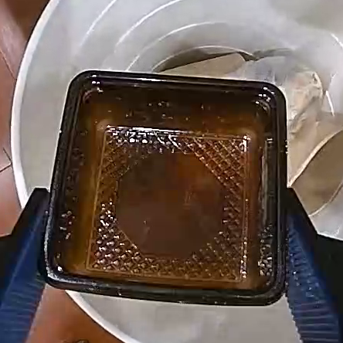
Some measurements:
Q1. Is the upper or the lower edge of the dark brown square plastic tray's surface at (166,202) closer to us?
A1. Lower.

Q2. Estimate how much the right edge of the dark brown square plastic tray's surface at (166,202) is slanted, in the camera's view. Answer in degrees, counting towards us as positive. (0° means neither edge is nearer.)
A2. -3

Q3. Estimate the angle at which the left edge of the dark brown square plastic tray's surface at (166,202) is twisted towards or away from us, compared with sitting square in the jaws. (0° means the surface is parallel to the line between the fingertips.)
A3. 1° towards.

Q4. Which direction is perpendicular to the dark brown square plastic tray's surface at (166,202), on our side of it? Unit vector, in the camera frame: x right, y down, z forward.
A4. x=0.05, y=-0.35, z=-0.94

